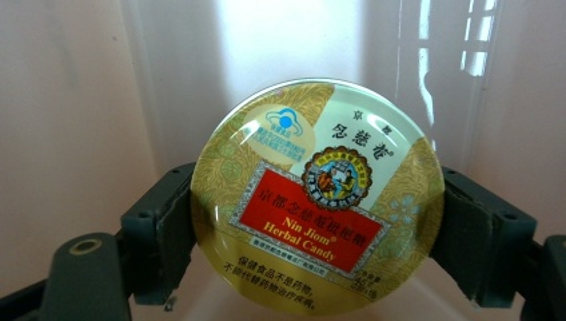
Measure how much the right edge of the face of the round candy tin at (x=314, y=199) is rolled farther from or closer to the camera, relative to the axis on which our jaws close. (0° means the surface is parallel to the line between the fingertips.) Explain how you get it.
Normal (right, down, forward): (-0.03, 0.26, -0.97)
Line between the fingertips: (1.00, 0.01, 0.01)
Result: 2° closer
